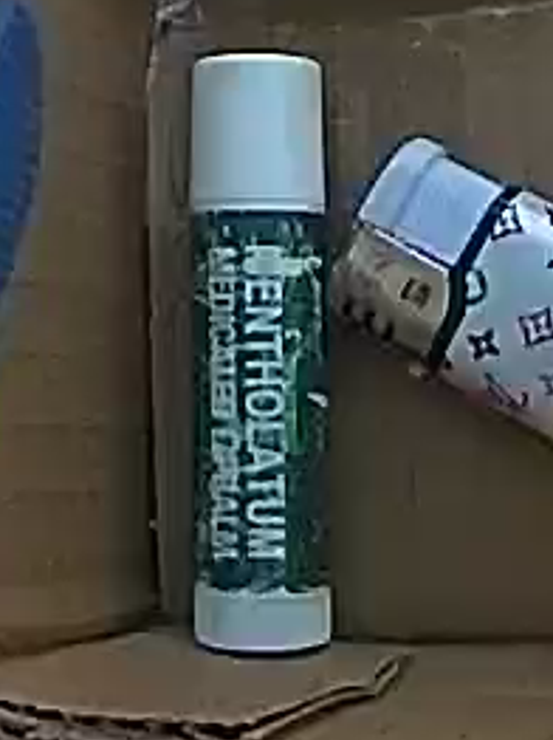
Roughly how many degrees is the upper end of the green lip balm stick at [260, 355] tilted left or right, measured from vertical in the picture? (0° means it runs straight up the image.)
1 degree right.
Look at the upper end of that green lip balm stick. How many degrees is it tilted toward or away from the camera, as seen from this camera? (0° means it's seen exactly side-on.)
0 degrees.
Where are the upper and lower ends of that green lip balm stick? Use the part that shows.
[265, 52] and [258, 657]
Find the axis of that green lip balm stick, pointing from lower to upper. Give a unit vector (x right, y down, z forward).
(0.01, -1.00, -0.02)
